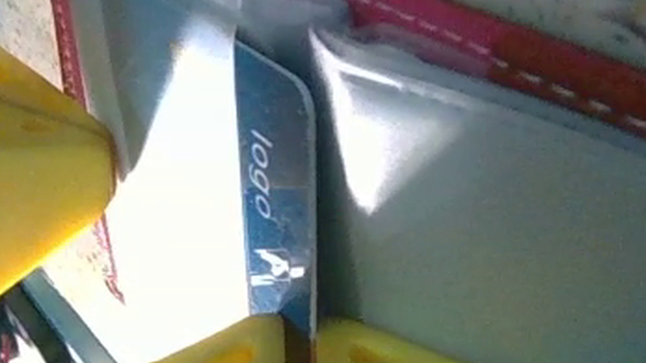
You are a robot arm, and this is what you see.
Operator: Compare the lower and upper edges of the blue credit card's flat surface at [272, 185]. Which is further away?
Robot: lower
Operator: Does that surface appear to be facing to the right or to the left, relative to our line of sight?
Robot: left
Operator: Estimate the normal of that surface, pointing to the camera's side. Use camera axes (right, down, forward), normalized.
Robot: (-0.76, 0.34, -0.55)
